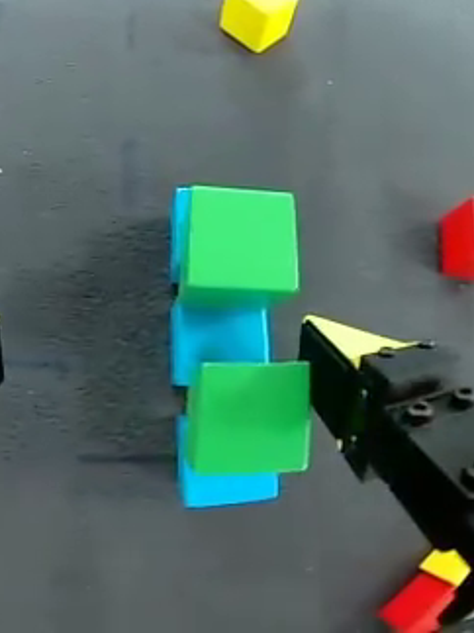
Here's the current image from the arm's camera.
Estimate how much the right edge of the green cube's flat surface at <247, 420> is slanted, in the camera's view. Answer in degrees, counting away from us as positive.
13
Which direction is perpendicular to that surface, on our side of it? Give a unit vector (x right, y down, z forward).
x=0.20, y=-0.15, z=-0.97
